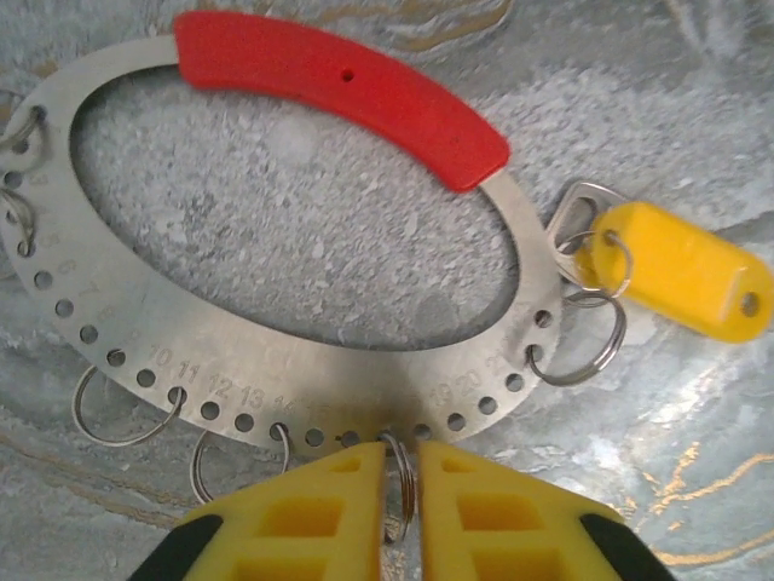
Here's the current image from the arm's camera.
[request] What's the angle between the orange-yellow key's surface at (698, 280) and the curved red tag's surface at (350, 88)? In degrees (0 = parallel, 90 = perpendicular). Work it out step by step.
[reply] Normal (right, down, forward): (0.06, 0.01, -1.00)
Other normal: (-0.01, 0.01, -1.00)
Result: 4°
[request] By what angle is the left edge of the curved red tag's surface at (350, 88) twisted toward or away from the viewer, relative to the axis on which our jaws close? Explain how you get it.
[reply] Normal (right, down, forward): (-0.01, 0.01, -1.00)
Line between the fingertips: (1.00, 0.00, -0.03)
Result: 1° toward
